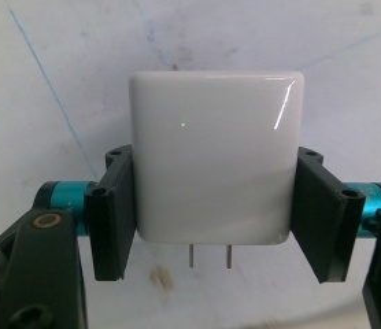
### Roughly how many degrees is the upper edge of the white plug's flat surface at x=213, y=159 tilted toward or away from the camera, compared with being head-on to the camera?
14° toward the camera

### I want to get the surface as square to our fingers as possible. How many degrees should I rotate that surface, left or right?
turn it 1° right

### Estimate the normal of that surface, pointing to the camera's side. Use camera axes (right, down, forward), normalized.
x=0.00, y=0.26, z=-0.97

